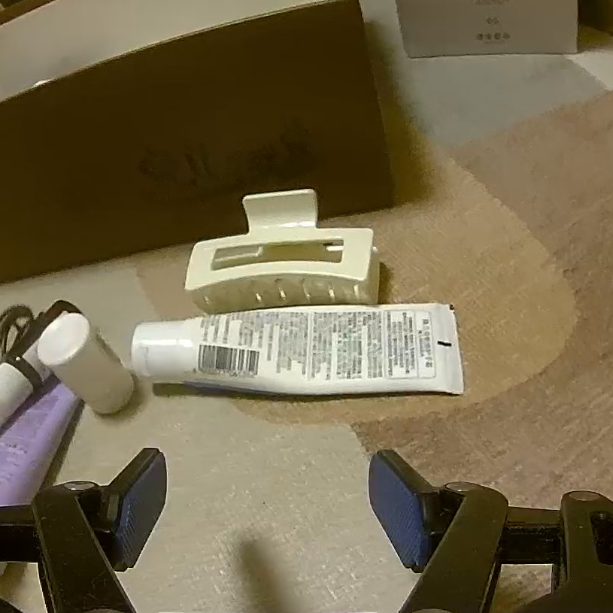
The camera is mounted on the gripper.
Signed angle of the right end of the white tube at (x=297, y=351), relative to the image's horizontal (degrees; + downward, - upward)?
0
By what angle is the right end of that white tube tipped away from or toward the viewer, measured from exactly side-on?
Toward by 2 degrees.
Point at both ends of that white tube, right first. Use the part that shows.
(x=464, y=349) and (x=131, y=351)
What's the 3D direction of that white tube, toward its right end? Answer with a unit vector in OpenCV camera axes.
(1.00, -0.01, -0.02)
